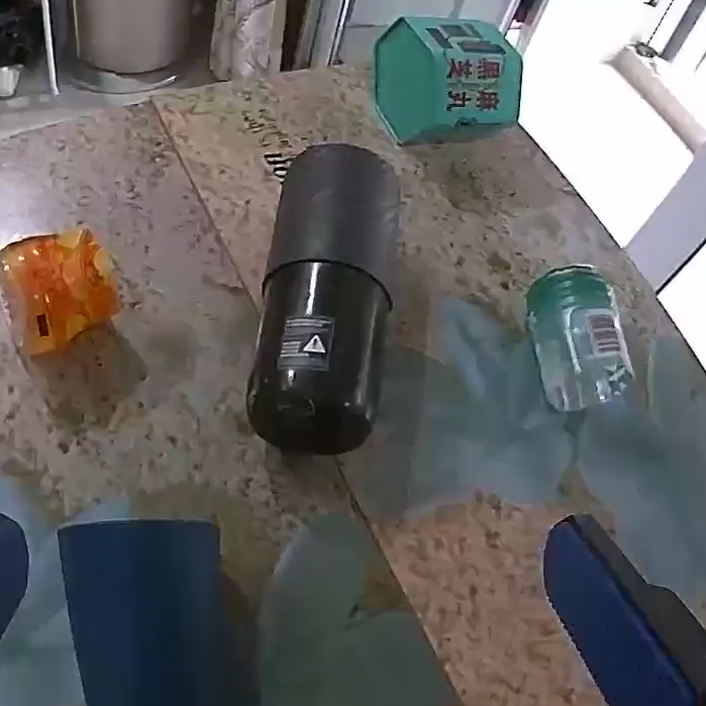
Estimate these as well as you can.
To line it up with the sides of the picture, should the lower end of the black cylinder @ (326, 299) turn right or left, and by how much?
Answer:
turn it right by 10 degrees
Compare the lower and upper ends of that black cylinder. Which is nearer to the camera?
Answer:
the lower end
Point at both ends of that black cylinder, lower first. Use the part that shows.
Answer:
(298, 454) and (354, 144)
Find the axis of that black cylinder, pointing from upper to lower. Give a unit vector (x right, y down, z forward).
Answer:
[-0.14, 0.89, -0.43]
